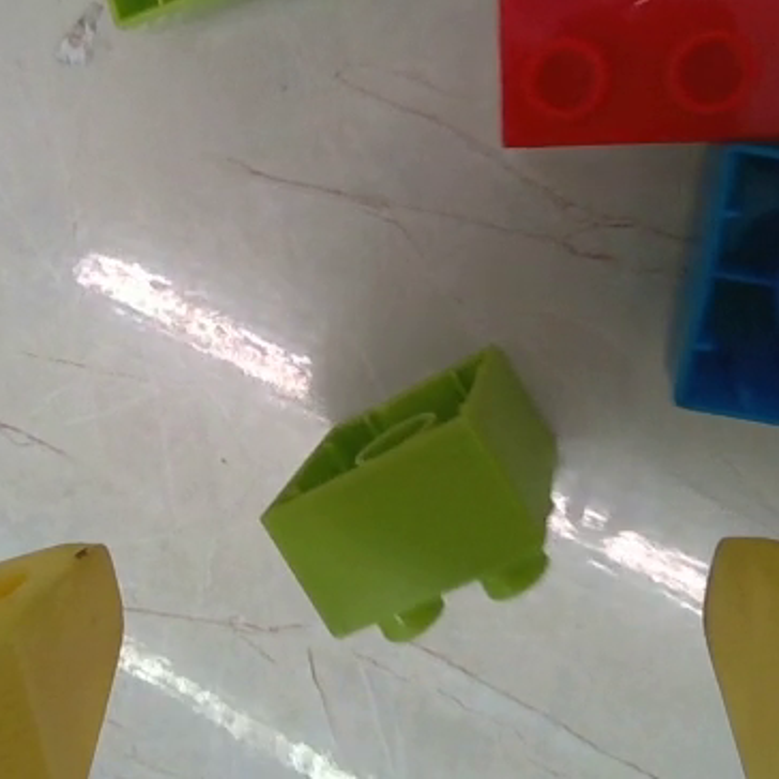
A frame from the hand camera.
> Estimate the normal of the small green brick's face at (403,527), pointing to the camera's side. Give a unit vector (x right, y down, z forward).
x=-0.21, y=0.33, z=-0.92
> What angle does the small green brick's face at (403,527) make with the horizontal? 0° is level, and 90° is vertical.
2 degrees.
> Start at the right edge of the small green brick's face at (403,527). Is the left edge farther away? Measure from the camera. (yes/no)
Yes.
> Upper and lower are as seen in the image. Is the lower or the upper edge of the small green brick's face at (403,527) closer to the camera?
Upper.
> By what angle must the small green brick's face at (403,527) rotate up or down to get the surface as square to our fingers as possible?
Turn it down by 15 degrees.
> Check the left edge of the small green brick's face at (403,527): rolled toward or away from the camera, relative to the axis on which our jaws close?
Away.
